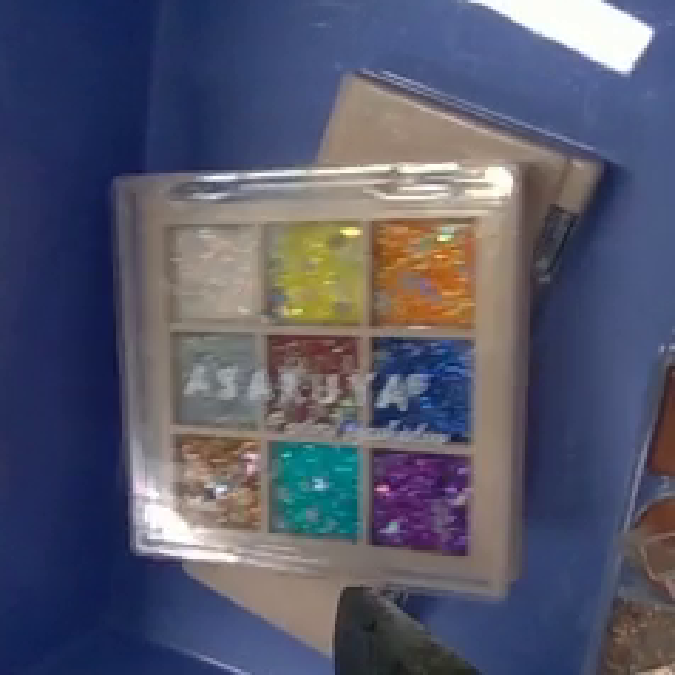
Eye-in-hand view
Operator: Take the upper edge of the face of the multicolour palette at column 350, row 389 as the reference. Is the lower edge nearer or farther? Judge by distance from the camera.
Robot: farther
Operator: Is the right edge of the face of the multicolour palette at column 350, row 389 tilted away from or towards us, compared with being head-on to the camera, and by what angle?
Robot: 23° towards us
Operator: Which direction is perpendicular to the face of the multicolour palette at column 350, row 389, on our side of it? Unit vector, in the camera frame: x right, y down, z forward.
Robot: (-0.40, 0.13, -0.91)
